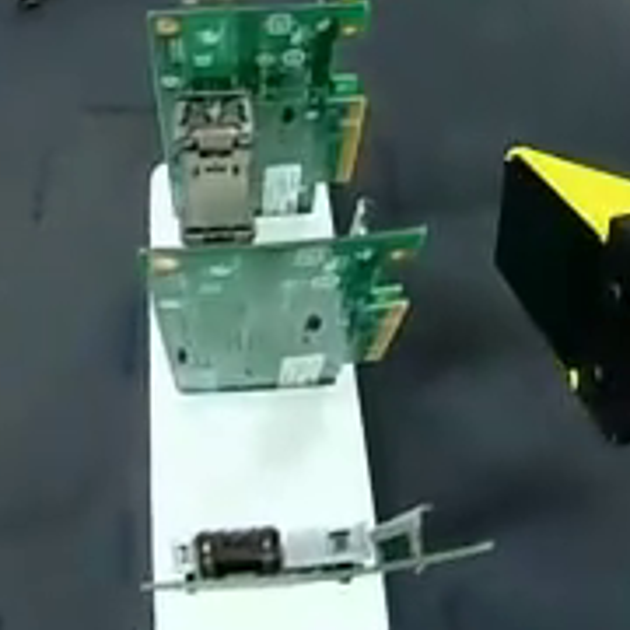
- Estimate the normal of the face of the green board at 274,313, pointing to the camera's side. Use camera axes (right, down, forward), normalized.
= x=0.12, y=0.92, z=-0.37
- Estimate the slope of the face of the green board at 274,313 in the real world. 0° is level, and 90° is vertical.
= 89°
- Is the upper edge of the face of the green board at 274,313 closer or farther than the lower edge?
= closer
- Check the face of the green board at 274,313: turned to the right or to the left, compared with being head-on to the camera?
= to the right
